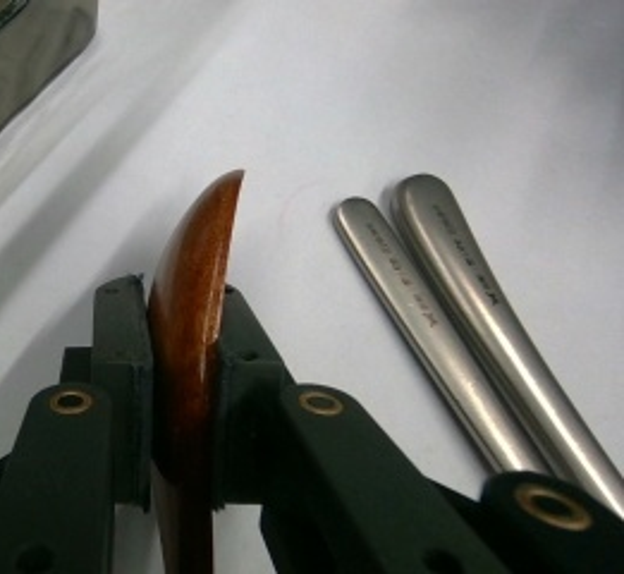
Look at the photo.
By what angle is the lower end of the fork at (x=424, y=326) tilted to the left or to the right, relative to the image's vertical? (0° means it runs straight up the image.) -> 33 degrees to the right
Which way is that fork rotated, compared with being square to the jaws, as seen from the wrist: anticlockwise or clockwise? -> anticlockwise
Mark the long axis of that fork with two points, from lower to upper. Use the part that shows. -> (x=522, y=475) and (x=342, y=200)
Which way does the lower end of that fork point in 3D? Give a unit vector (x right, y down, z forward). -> (0.47, 0.86, -0.21)
